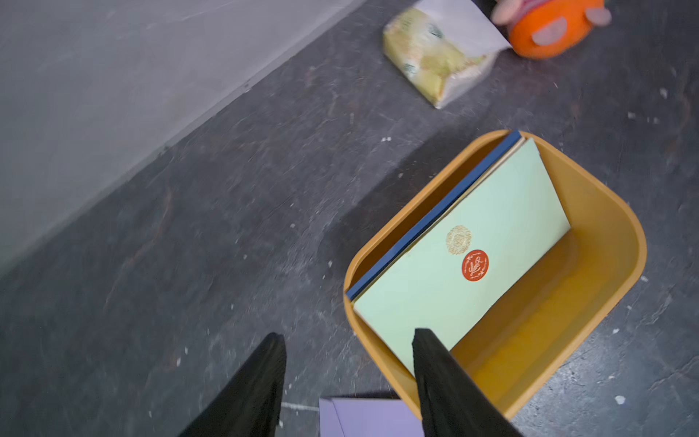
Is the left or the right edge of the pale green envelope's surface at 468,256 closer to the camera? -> the left edge
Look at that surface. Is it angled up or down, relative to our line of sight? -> down
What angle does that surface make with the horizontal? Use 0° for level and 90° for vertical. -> 33 degrees
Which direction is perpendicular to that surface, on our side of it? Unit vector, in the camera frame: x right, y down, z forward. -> (0.23, 0.19, -0.96)
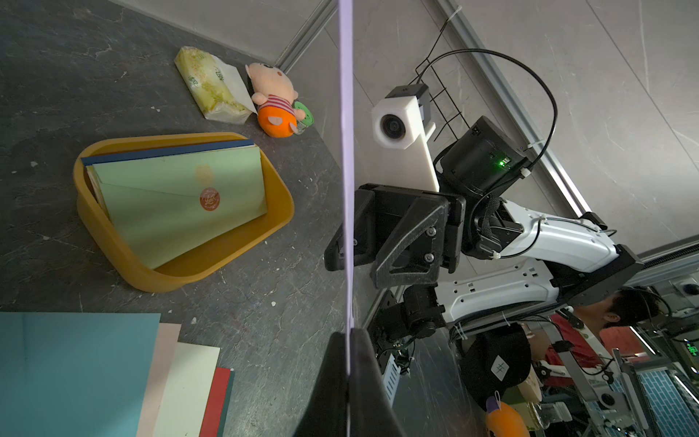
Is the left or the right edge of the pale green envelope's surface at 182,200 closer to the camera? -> the left edge
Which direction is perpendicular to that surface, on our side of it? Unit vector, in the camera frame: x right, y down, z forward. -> (0.93, 0.05, -0.36)
